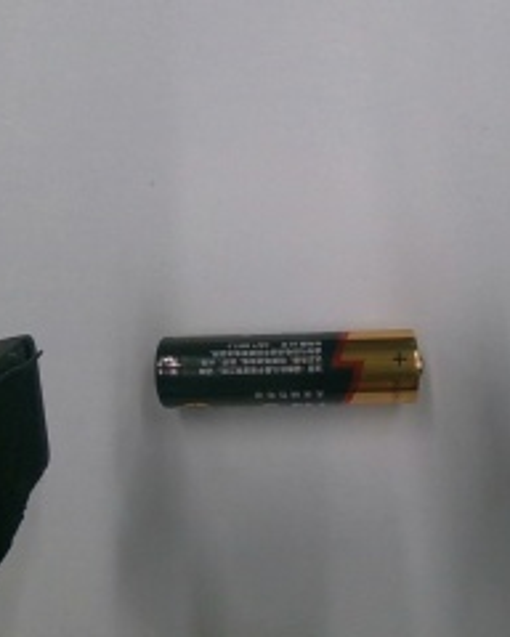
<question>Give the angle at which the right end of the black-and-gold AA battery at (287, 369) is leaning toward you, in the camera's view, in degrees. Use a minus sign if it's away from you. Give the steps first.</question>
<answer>Ends: right (421, 365); left (155, 373)
Axis, left to right (right, down, forward): x=0.99, y=-0.03, z=-0.10
Result: 3</answer>
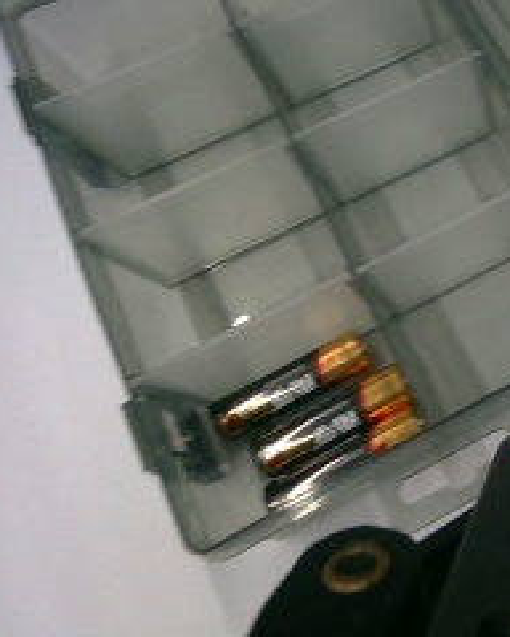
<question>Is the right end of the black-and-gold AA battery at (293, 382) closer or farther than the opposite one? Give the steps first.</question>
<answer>Ends: right (363, 345); left (216, 423)
Axis, left to right (right, down, forward): x=0.82, y=-0.47, z=-0.33
Result: Closer.</answer>
